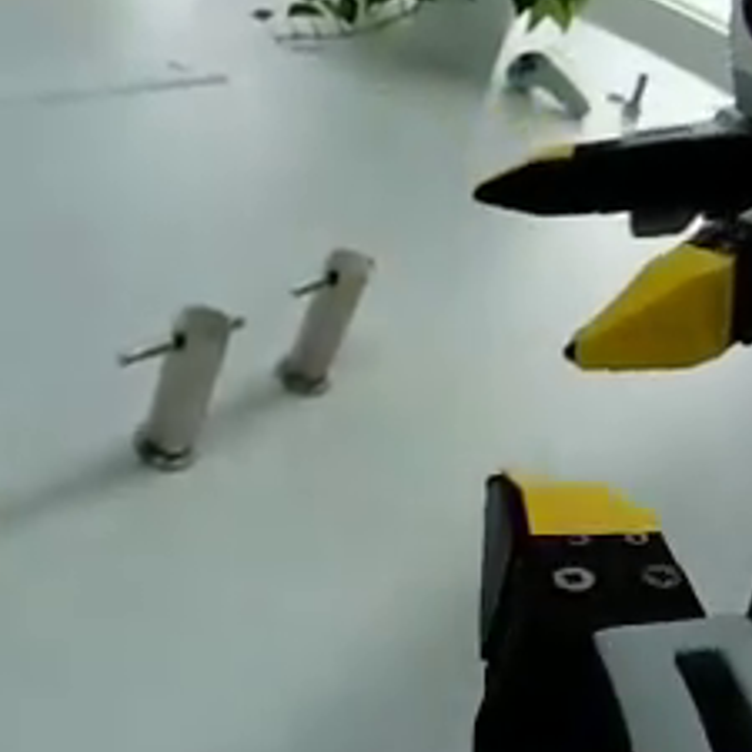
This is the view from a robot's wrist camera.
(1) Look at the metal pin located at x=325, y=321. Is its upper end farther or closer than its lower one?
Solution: Closer
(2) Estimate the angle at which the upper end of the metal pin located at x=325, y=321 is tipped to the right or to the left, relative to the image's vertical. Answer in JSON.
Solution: {"direction": "right", "degrees": 23}
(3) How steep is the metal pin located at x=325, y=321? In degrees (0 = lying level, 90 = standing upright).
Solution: 87°
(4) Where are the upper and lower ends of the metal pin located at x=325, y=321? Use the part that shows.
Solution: x=354, y=250 and x=294, y=392
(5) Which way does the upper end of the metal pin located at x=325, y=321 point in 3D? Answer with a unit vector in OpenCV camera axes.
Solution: (0.37, -0.74, -0.56)
